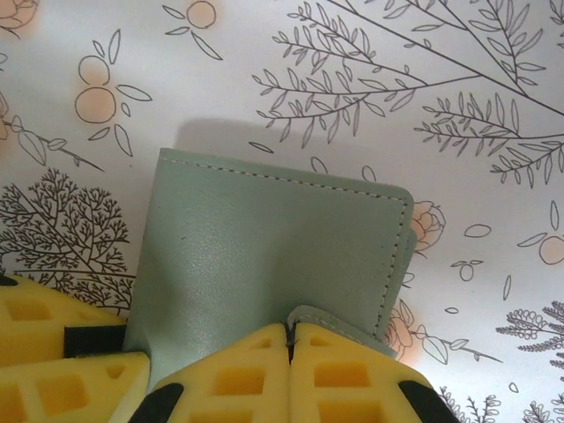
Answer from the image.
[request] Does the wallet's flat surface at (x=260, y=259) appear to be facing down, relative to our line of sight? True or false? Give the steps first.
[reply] Normal (right, down, forward): [-0.10, 0.12, -0.99]
Result: true
